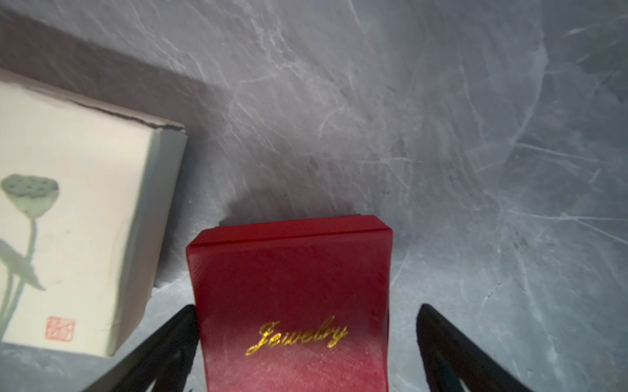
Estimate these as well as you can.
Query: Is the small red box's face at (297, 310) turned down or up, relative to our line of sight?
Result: Down.
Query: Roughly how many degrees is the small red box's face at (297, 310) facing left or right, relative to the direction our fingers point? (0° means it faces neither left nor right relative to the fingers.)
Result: 6 deg right.
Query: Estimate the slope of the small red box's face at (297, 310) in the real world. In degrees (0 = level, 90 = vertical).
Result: 3 deg.
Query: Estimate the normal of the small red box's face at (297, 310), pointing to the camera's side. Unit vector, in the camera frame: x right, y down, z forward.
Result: [0.12, 0.16, -0.98]
